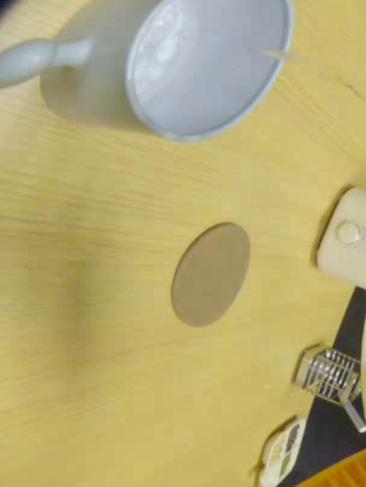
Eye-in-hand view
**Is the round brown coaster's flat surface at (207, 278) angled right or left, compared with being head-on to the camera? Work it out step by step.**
Normal (right, down, forward): x=0.67, y=0.35, z=-0.65
Result: right

